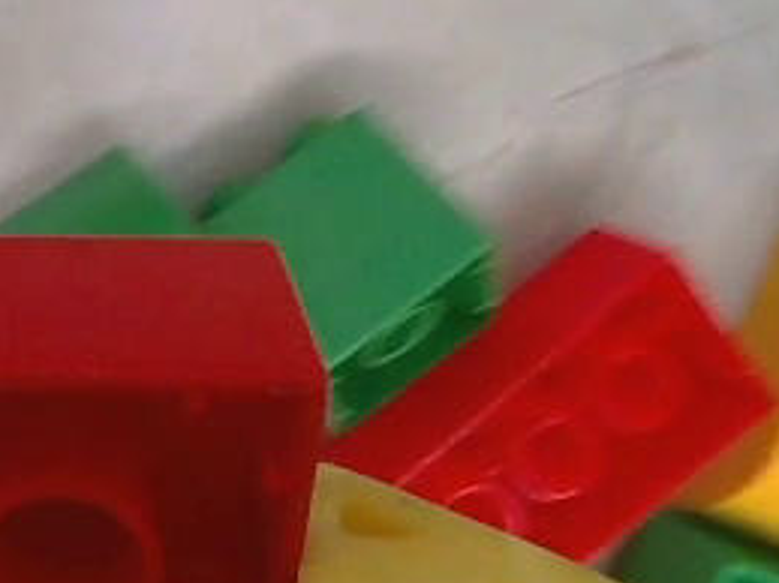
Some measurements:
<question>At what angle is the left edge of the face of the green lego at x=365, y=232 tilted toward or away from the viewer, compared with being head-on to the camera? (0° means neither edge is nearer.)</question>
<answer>6° away</answer>
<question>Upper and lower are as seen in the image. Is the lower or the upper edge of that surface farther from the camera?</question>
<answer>Upper</answer>
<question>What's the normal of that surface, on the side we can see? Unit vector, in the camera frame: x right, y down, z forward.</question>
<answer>[-0.08, -0.37, -0.92]</answer>
